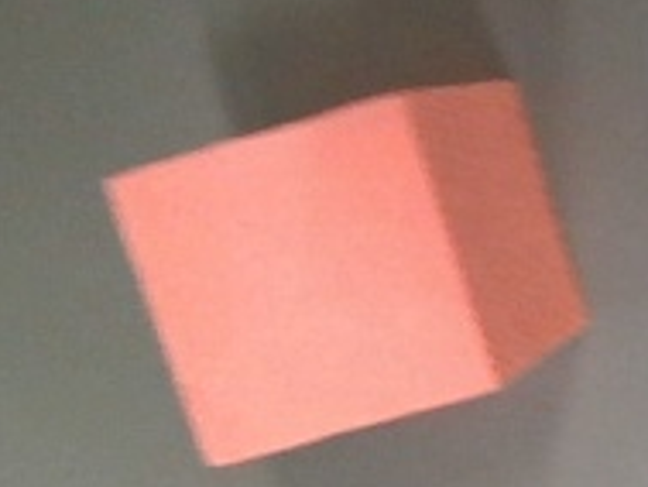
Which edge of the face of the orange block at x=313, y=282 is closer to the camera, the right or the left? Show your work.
Normal (right, down, forward): x=-0.45, y=0.16, z=-0.88
Result: the right edge
